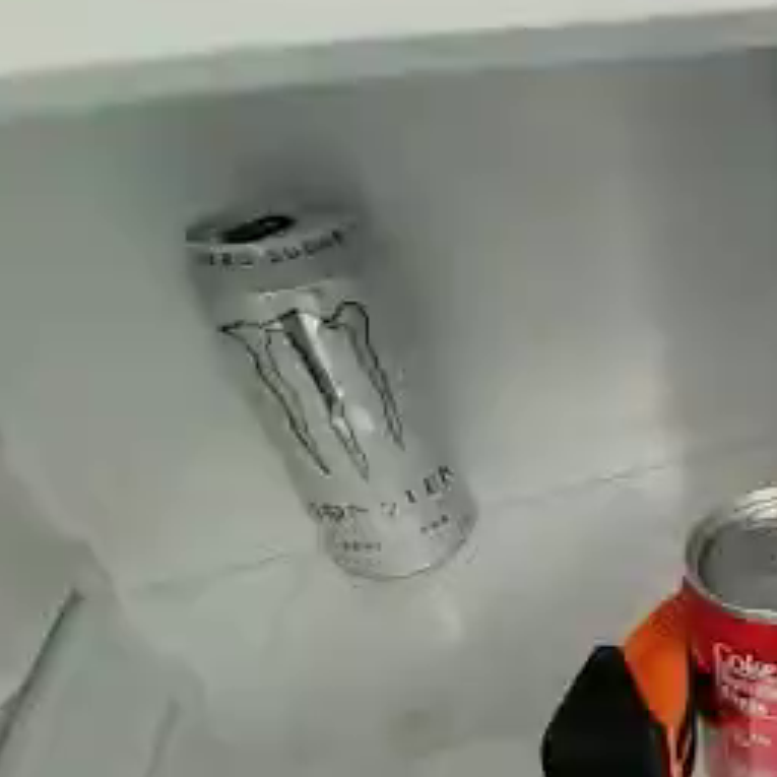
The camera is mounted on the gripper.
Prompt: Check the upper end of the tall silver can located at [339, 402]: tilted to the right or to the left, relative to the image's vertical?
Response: left

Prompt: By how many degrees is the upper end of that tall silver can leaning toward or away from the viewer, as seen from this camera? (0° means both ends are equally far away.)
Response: toward by 25 deg

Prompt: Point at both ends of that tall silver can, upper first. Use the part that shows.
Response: [247, 210] and [421, 569]

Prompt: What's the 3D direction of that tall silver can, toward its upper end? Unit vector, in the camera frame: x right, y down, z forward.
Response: [-0.31, -0.86, -0.41]

